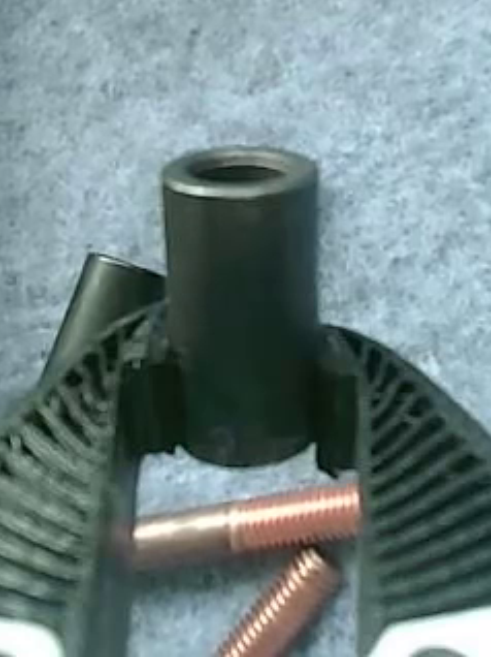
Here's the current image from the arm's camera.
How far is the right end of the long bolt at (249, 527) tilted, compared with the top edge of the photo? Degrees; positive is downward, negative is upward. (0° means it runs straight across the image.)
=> -9
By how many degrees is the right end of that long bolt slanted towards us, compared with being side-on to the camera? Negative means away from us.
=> 20
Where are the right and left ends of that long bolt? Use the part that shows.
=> (361, 509) and (133, 547)
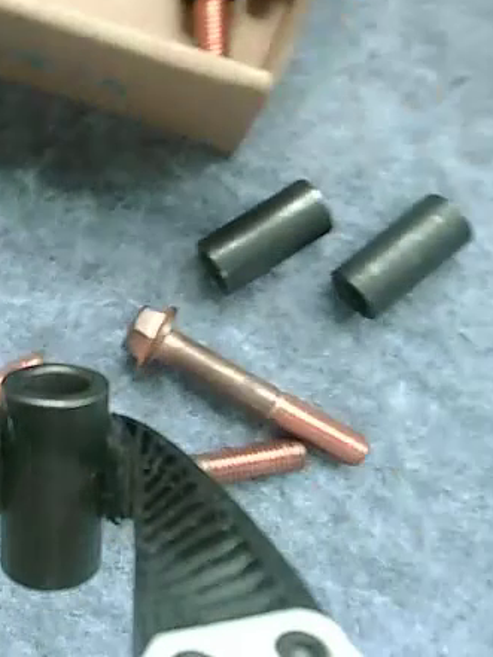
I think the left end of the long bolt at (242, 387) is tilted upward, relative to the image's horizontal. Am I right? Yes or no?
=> yes
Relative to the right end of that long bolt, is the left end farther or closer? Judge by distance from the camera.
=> closer
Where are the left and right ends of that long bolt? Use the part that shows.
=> (131, 325) and (365, 456)
